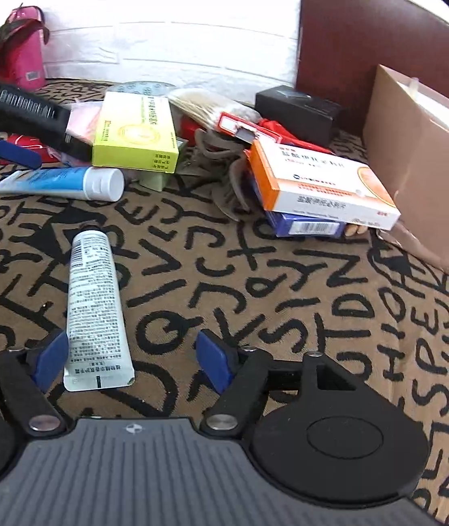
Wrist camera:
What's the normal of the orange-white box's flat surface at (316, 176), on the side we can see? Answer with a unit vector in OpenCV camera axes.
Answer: [0.21, -0.62, -0.75]
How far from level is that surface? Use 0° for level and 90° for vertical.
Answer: 4 degrees
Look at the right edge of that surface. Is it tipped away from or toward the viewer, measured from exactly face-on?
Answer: Away
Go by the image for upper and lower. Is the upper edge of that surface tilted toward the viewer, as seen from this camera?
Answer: No
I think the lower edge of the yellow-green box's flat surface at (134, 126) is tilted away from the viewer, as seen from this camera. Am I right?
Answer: No
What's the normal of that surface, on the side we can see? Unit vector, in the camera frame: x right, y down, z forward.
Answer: [0.31, -0.60, -0.74]
